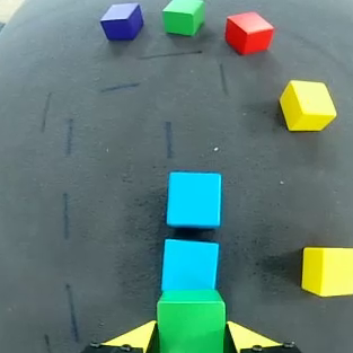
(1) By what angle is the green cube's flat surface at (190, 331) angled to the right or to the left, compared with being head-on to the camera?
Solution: Left by 2 degrees.
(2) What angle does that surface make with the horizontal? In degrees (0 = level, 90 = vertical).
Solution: 0 degrees.
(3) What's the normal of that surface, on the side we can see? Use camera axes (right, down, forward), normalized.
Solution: x=-0.09, y=-0.29, z=-0.95
